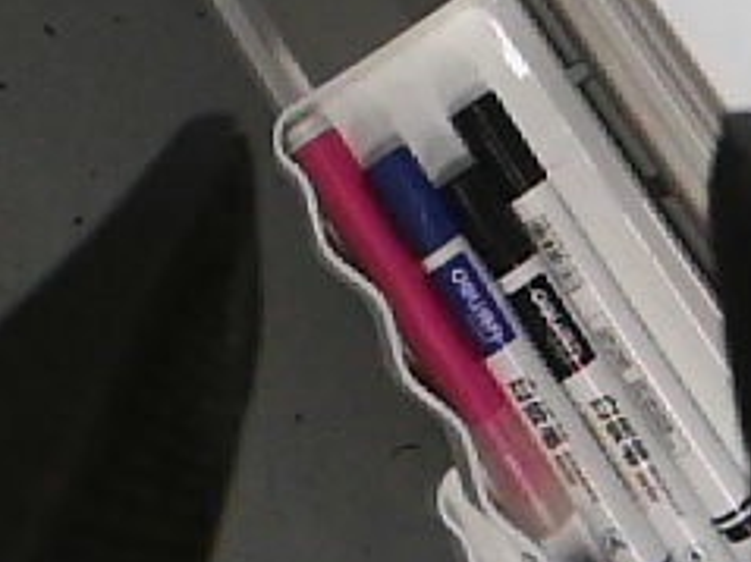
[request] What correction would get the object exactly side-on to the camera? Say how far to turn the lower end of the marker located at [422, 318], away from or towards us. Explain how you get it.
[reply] Ends: lower [559, 531]; upper [295, 122]
Axis, upper to lower (right, down, forward): x=0.56, y=0.82, z=0.06
Result: Turn it 6° towards us
